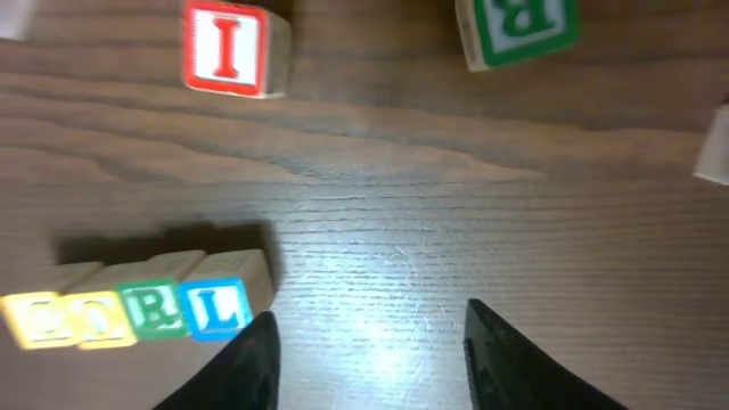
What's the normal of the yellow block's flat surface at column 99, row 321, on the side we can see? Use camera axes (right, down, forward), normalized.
x=-0.09, y=0.32, z=-0.94
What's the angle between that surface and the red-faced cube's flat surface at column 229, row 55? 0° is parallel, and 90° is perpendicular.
1°
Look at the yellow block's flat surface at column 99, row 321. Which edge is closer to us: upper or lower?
upper
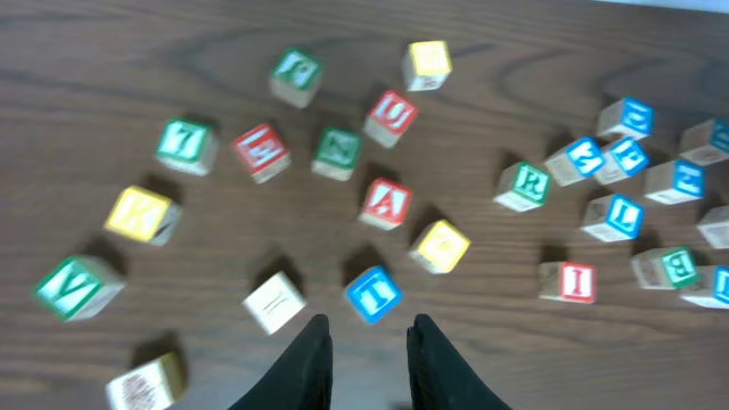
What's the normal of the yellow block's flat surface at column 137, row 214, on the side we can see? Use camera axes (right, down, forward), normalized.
x=0.16, y=-0.17, z=-0.97
